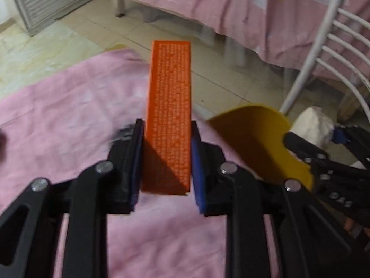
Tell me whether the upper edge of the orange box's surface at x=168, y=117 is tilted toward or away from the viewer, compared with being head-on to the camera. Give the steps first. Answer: Normal (right, down, forward): [0.07, -0.26, -0.96]
Result: away from the viewer
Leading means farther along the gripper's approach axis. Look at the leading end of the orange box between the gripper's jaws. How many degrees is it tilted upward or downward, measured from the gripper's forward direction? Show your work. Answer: Ends: upper x=168, y=40; lower x=166, y=194
Axis, lower to upper (right, down, forward): [-0.02, -0.97, 0.25]
Fingers: [-0.09, -0.52, 0.85]
Result: 44 degrees upward
